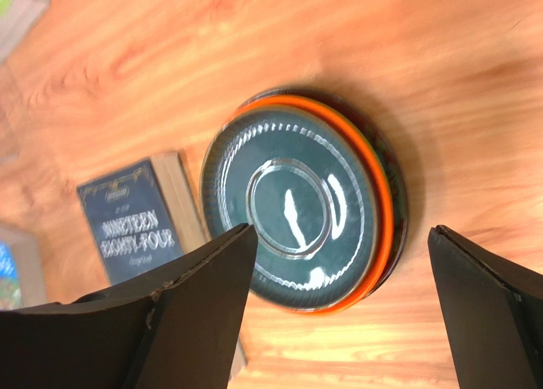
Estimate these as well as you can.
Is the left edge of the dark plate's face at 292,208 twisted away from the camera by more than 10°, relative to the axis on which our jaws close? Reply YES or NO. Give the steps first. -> Normal (right, down, forward): (-0.60, 0.23, -0.76)
Line between the fingertips: (0.98, -0.01, -0.21)
Result: YES
